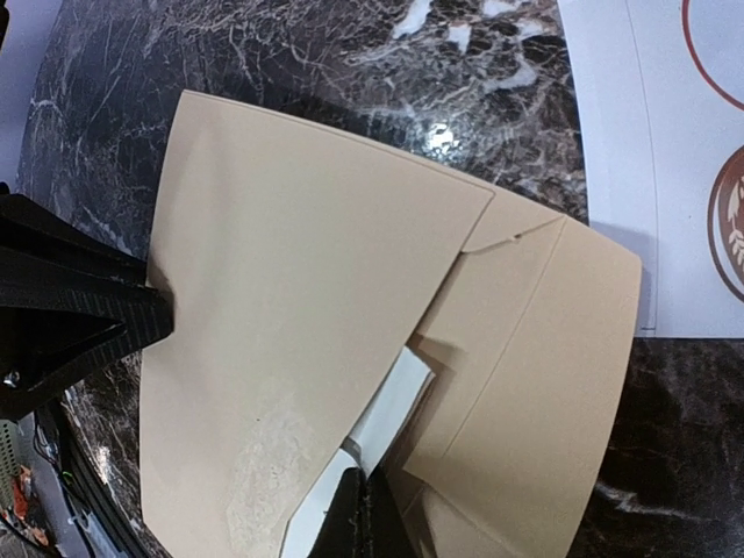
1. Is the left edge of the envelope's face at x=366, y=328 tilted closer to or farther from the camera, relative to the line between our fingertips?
farther
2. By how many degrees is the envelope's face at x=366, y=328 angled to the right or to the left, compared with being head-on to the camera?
29° left
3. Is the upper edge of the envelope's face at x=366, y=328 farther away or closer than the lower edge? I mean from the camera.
closer
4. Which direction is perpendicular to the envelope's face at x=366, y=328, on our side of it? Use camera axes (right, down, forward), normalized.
(-0.47, 0.09, -0.88)
